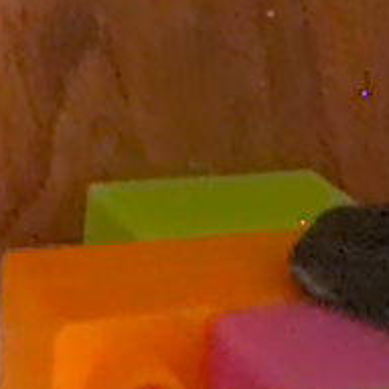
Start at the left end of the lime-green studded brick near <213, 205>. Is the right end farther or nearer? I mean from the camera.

Farther.

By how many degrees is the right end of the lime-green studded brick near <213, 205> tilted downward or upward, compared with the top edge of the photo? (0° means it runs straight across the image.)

6 degrees up.

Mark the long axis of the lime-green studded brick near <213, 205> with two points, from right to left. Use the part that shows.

<345, 193> and <80, 218>

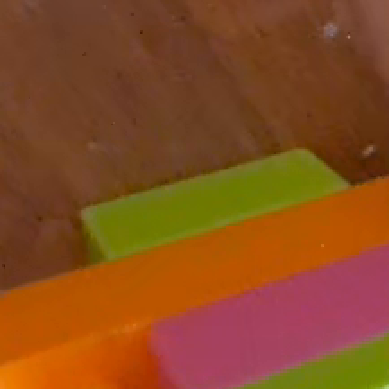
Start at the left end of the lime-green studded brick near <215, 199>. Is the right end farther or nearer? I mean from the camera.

Farther.

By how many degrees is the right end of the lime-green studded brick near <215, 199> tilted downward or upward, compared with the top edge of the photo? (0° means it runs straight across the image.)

16 degrees up.

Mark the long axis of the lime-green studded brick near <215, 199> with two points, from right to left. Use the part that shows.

<339, 163> and <85, 237>

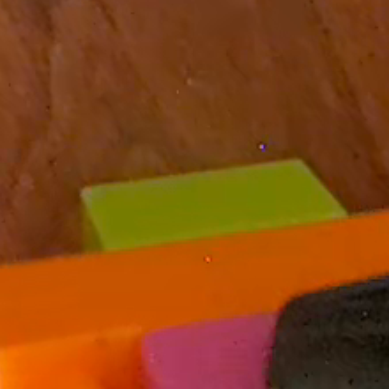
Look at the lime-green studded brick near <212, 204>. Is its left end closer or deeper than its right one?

Closer.

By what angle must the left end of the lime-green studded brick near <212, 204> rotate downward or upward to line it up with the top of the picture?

Turn it 7 degrees up.

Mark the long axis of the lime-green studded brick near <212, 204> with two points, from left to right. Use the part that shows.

<83, 220> and <342, 187>

